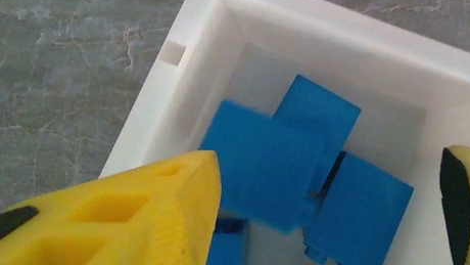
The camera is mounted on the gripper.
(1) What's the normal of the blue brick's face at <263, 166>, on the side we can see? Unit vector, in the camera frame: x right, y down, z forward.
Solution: x=-0.01, y=0.09, z=-1.00
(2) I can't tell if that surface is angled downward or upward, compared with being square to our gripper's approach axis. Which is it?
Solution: up
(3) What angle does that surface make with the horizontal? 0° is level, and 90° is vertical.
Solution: 10 deg
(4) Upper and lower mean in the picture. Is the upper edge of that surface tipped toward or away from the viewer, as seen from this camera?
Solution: toward
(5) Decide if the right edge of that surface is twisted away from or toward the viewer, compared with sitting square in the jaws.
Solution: away
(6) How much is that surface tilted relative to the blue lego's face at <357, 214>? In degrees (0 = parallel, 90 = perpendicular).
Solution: 7 deg
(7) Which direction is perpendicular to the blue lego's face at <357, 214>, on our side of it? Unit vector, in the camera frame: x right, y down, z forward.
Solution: x=-0.10, y=0.01, z=-1.00
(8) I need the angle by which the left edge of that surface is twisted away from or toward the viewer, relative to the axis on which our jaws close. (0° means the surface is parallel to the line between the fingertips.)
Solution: 8 deg toward
